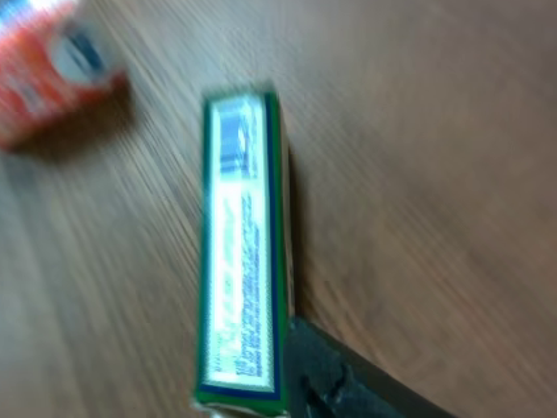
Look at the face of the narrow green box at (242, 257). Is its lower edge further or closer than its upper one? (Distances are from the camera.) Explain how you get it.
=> Normal (right, down, forward): x=-0.09, y=-0.28, z=-0.95
Result: closer
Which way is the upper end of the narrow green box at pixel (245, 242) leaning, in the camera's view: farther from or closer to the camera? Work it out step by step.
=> Ends: upper (247, 85); lower (242, 414)
Axis, lower to upper (right, down, forward): x=0.00, y=-0.96, z=0.29
Result: farther
